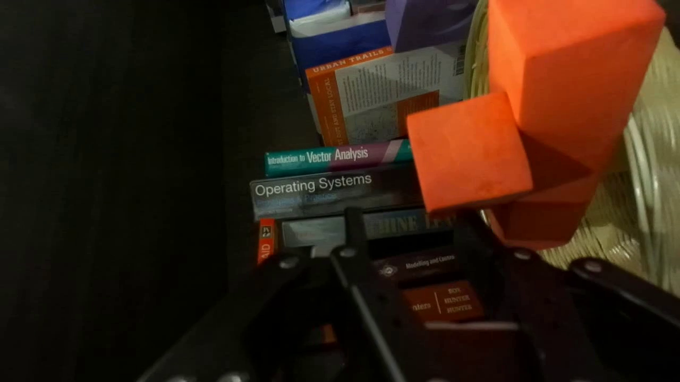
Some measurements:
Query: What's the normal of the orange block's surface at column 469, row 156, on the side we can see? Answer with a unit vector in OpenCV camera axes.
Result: x=-0.26, y=-0.21, z=-0.94
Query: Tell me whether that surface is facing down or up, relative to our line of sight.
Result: up
